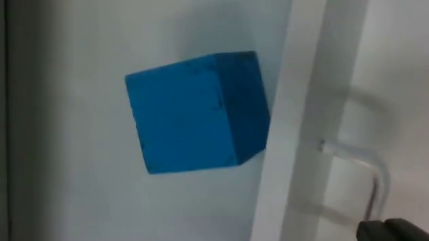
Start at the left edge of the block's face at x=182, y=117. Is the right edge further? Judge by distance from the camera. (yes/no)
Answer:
No
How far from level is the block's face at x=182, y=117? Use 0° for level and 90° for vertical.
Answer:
6°
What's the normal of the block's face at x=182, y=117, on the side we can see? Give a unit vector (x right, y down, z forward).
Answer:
(-0.49, 0.14, -0.86)
